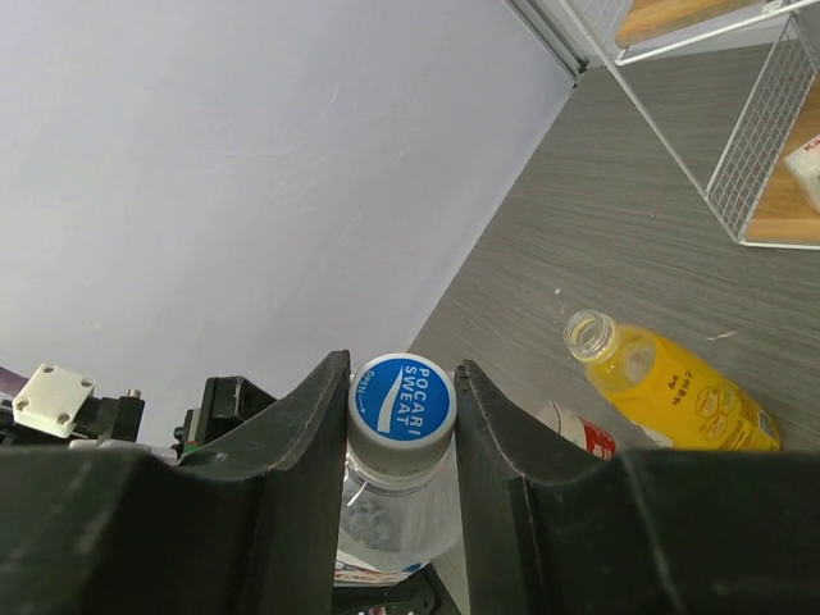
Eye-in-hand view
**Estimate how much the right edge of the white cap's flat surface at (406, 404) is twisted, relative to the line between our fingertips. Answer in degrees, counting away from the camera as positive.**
8

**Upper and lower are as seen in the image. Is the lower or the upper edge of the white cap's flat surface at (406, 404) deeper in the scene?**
Upper.

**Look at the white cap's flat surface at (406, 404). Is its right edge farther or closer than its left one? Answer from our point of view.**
Farther.

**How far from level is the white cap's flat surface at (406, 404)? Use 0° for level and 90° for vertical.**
56°.

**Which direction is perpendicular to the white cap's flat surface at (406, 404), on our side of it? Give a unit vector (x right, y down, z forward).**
[0.14, -0.67, -0.73]

